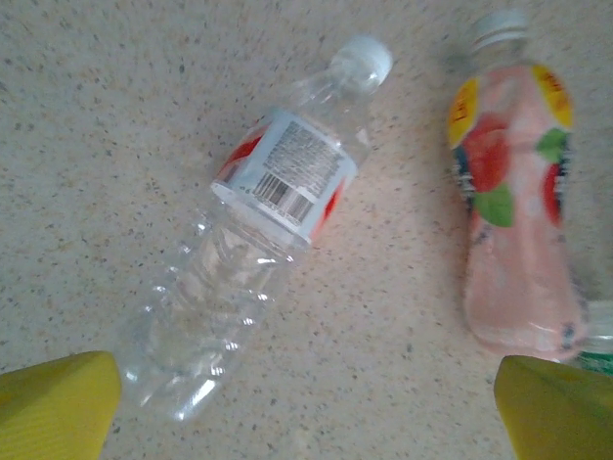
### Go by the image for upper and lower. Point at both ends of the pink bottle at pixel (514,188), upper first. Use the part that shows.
(503,10) and (523,356)

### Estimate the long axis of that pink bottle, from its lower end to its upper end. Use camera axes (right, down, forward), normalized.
[-0.07, -1.00, 0.00]

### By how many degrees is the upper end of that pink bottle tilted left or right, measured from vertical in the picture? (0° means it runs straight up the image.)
left by 3°

